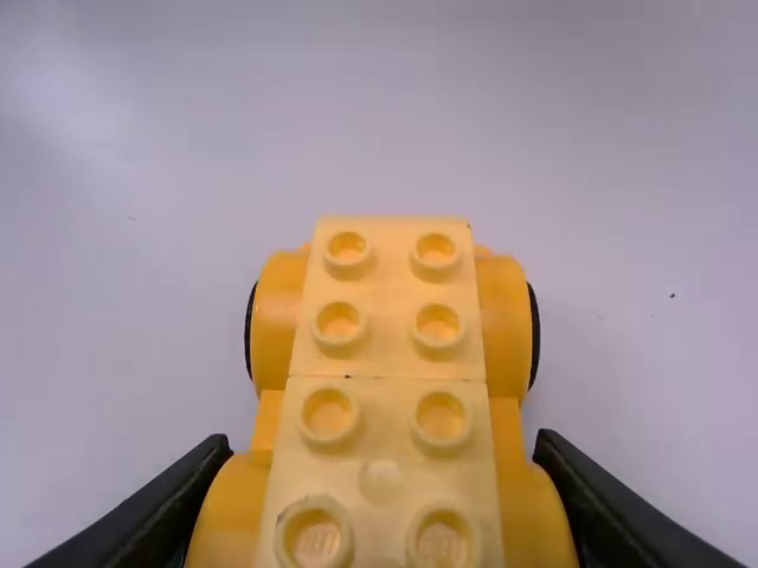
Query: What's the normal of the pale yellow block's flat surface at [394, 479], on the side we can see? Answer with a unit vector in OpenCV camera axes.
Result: x=0.00, y=-0.55, z=-0.84
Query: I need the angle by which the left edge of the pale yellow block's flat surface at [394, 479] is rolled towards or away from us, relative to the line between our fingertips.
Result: 1 deg towards us
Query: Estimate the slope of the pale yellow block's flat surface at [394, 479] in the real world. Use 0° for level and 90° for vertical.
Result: 4 deg
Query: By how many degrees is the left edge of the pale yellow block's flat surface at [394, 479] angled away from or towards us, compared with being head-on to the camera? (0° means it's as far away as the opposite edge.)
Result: 2 deg towards us
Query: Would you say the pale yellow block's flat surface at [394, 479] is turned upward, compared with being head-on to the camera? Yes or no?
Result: yes
